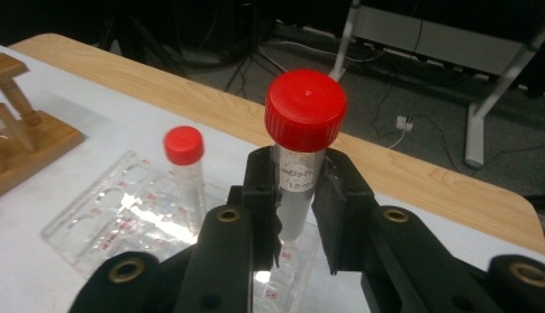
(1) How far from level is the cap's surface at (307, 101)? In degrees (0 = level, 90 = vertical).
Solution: 11 deg
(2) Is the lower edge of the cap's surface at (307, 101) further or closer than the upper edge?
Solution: Closer
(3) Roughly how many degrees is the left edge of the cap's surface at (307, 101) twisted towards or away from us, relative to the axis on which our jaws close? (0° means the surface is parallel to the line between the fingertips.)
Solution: 2 deg towards
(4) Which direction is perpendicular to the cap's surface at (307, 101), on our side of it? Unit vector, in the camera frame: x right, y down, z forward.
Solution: (0.05, -0.54, -0.84)
